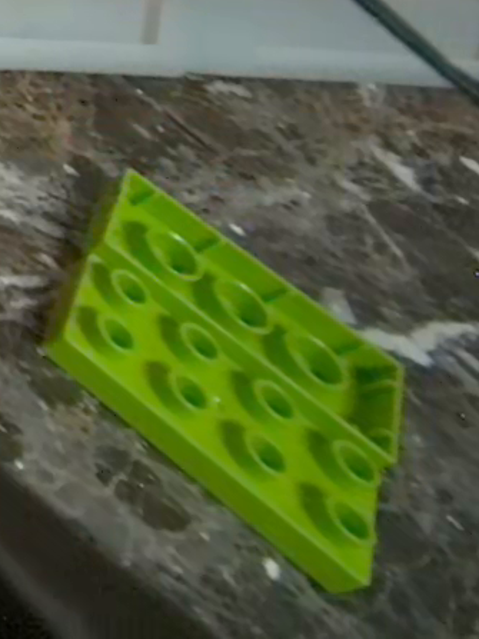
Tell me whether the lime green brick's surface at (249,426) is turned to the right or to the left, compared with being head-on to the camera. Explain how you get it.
Normal (right, down, forward): (0.62, -0.47, -0.63)
Result: right
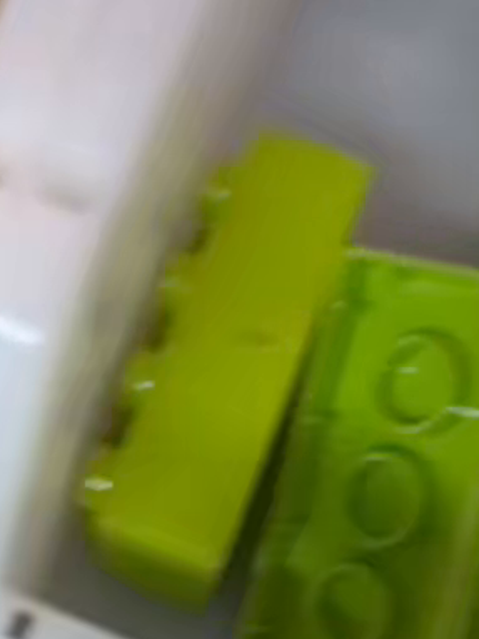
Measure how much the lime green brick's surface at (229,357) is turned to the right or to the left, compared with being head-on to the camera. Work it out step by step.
Normal (right, down, forward): (0.09, -0.43, -0.90)
Result: right by 5 degrees
